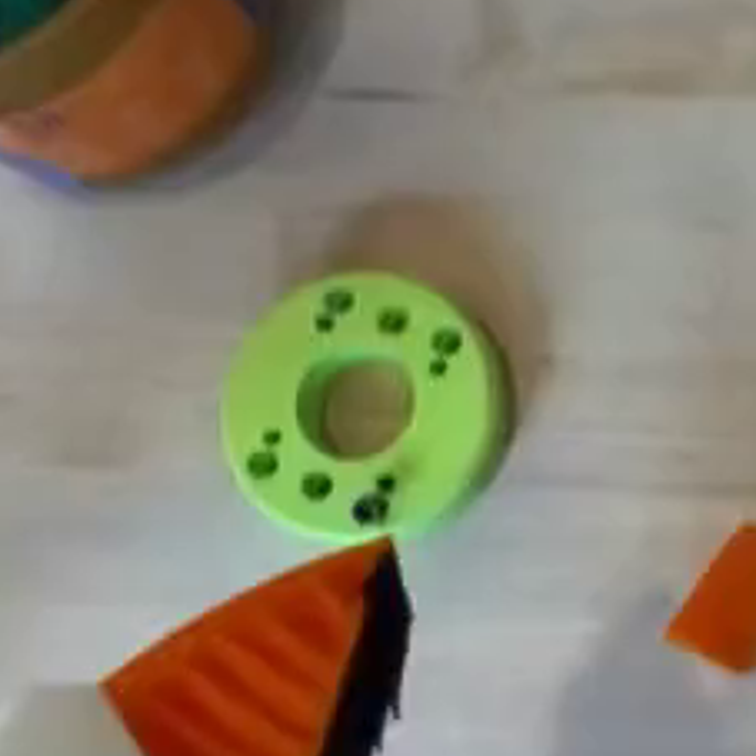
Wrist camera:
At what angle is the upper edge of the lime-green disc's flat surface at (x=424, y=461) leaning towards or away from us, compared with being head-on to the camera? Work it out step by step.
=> Normal (right, down, forward): [-0.32, -0.29, -0.90]
Result: 14° away from us
